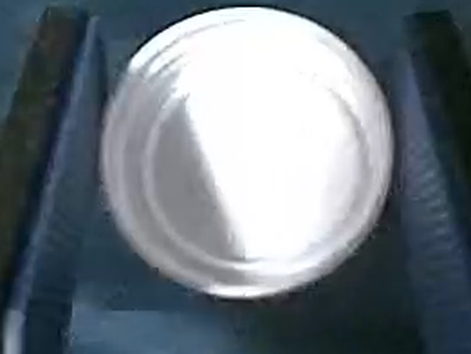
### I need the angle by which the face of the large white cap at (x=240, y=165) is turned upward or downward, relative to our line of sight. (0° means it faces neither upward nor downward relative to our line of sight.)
Downward by 10°

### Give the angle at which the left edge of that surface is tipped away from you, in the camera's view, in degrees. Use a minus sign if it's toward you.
6

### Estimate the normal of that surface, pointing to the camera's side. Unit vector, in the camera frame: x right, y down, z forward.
x=-0.11, y=0.18, z=-0.98

